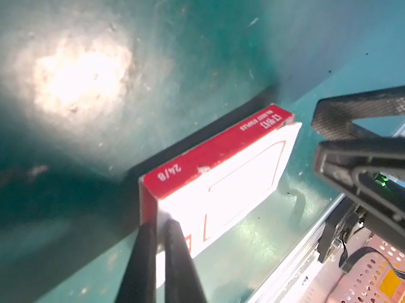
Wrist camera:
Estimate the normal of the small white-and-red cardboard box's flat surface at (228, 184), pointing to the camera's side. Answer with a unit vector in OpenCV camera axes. [0.68, 0.53, -0.50]
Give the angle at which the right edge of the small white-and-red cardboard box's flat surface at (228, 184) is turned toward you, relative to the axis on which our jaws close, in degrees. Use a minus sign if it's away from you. -36
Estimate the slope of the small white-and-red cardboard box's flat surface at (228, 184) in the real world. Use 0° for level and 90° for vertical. 1 degree
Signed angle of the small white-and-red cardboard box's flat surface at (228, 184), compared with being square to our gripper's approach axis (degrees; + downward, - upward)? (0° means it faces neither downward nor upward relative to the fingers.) 0
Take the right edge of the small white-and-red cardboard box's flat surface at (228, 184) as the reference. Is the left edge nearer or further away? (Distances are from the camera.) nearer
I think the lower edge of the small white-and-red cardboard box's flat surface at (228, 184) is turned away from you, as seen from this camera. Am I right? yes
